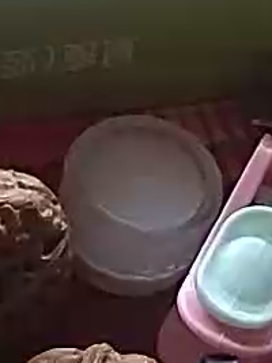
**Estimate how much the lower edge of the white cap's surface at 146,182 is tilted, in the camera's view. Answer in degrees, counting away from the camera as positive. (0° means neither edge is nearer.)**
-35

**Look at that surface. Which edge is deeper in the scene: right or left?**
Right.

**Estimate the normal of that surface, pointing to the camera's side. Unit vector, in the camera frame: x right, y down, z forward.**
x=0.16, y=-0.57, z=-0.81

